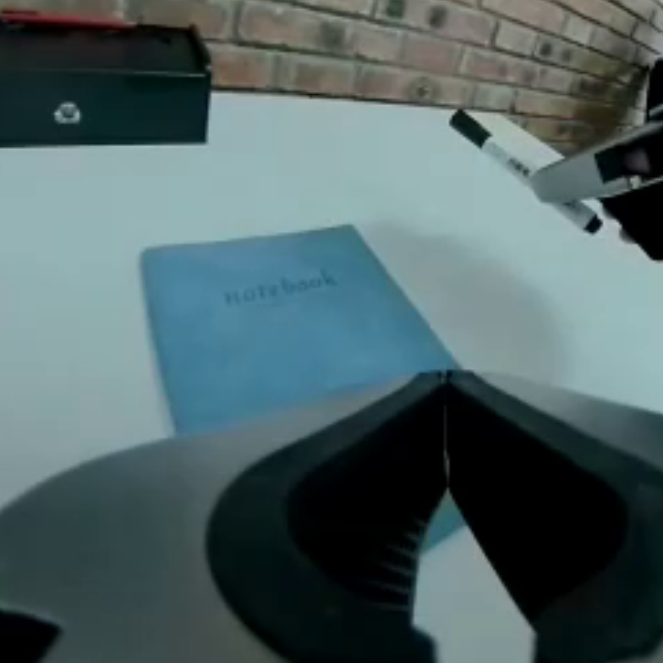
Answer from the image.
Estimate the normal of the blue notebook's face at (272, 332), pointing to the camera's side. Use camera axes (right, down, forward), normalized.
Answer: [0.15, -0.61, -0.78]
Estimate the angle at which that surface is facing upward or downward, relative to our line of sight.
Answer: up by 37 degrees
